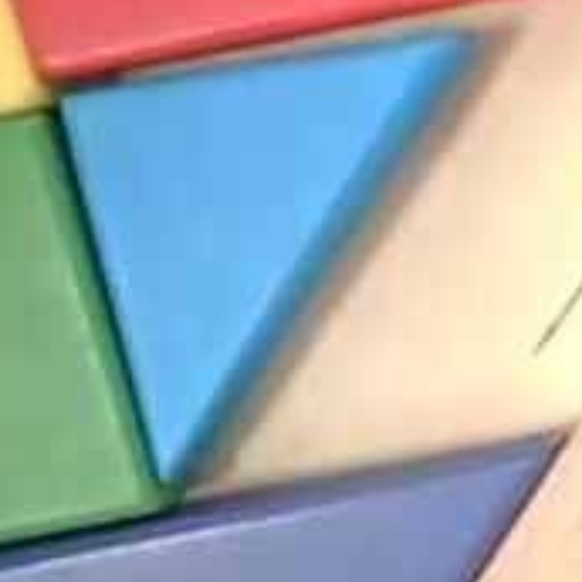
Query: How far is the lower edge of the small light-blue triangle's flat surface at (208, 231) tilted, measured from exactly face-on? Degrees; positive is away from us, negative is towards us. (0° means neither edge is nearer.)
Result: 6
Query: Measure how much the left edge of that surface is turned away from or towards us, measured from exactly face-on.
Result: 21° away from us
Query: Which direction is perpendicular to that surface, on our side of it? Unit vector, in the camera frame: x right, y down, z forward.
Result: (-0.32, 0.13, -0.94)
